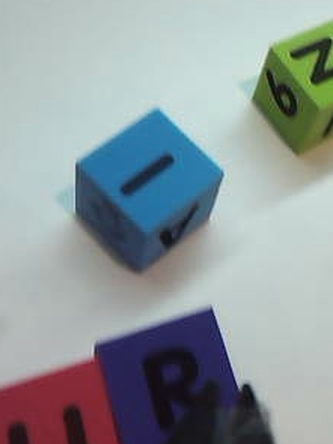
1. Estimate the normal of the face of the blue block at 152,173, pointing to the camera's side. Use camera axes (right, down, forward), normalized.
[0.10, -0.42, -0.90]
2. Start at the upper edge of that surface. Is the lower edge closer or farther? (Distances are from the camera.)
closer
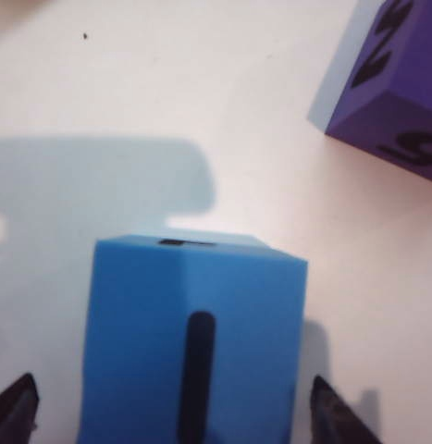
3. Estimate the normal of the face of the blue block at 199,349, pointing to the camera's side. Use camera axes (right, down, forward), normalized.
[0.06, -0.01, -1.00]
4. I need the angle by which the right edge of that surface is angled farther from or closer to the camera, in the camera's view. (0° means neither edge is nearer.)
1° farther
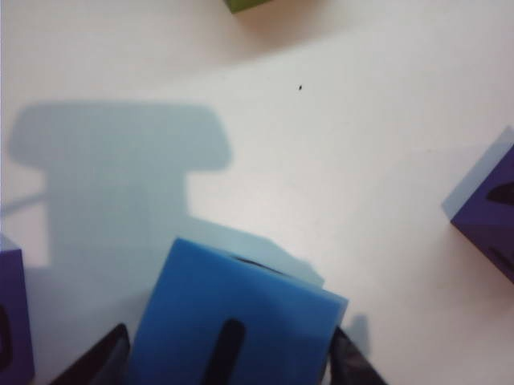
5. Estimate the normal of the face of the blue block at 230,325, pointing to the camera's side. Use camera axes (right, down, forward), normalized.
[-0.16, -0.24, -0.96]
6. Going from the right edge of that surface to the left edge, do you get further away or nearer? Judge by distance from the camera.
further away
